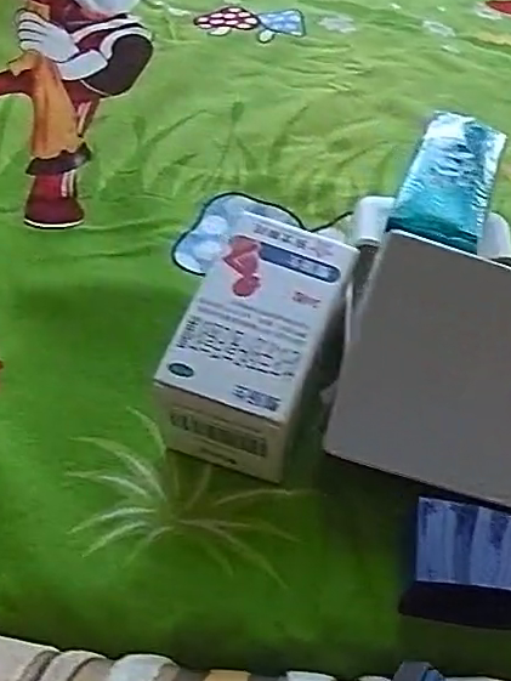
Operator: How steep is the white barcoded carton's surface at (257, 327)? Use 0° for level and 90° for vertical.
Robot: 5 degrees
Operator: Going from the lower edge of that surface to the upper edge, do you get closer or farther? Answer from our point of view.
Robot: farther
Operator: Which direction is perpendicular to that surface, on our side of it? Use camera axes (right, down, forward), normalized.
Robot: x=0.04, y=-0.55, z=-0.83
